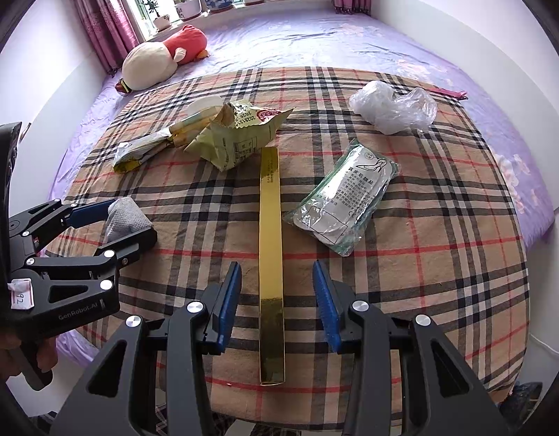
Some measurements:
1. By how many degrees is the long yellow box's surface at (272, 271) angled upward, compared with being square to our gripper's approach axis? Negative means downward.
43
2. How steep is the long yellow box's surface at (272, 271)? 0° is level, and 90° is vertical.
2 degrees
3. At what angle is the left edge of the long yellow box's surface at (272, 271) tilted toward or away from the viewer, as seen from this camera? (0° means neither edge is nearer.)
6 degrees away
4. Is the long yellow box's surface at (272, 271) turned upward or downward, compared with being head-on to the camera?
up
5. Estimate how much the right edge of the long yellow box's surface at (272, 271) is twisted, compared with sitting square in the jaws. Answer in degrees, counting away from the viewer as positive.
-4
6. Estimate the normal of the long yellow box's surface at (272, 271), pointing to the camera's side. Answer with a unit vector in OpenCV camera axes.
x=-0.07, y=-0.45, z=-0.89
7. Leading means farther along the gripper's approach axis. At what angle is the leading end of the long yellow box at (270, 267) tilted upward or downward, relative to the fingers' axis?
47 degrees up
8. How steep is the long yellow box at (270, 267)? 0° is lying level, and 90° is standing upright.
0 degrees
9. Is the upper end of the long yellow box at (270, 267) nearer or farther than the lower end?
farther
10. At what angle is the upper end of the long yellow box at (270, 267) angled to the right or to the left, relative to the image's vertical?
1 degree left
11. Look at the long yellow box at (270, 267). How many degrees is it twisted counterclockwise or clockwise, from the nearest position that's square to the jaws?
2 degrees CCW
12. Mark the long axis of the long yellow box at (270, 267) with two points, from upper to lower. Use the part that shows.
(269, 146) and (273, 385)
